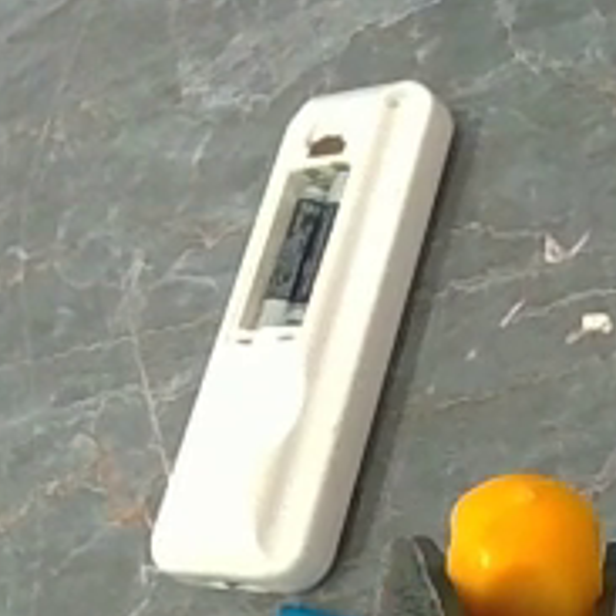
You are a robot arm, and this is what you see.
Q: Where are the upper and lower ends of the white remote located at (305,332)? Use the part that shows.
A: (371,68) and (241,594)
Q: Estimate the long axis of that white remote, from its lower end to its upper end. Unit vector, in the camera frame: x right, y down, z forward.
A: (0.22, -0.89, 0.41)
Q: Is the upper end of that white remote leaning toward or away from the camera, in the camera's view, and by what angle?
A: Away from the camera by 24 degrees
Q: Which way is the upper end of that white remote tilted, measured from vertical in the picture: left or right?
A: Right
